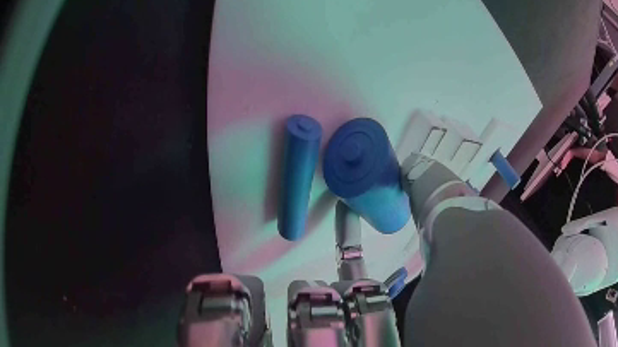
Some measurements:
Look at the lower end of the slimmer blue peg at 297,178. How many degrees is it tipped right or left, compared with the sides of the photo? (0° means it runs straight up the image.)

left by 8°

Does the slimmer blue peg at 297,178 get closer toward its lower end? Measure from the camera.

no

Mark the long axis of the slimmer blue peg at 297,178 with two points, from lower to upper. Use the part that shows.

289,240 and 307,116

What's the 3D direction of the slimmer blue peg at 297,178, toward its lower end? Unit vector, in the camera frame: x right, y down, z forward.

(-0.17, 0.77, 0.61)

